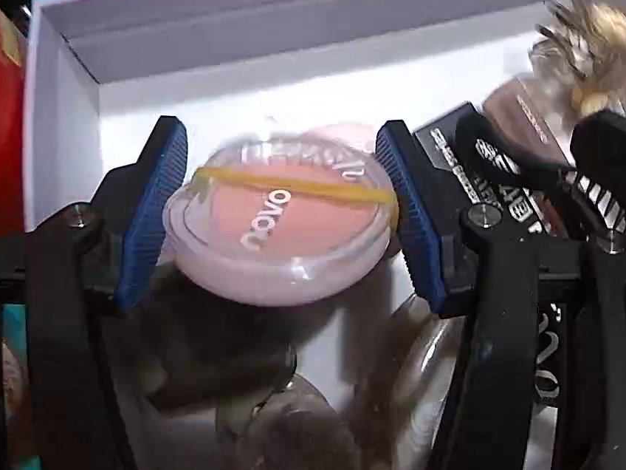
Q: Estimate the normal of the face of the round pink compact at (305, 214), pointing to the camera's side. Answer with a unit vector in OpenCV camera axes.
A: x=-0.05, y=-0.59, z=-0.80
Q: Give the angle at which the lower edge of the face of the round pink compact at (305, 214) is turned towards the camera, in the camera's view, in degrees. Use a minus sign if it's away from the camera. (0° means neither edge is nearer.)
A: 39
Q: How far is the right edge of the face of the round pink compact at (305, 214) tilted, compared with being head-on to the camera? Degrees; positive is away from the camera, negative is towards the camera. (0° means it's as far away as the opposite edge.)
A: -5
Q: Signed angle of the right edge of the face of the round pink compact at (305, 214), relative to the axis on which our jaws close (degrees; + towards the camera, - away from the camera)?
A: 7
